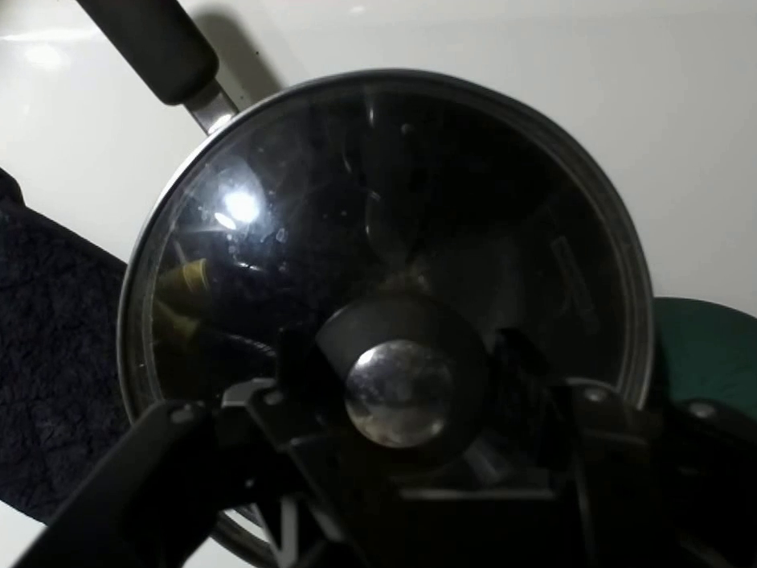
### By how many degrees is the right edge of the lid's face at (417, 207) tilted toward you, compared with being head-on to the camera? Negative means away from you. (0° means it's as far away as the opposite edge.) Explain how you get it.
Normal (right, down, forward): [0.17, 0.10, -0.98]
Result: -13

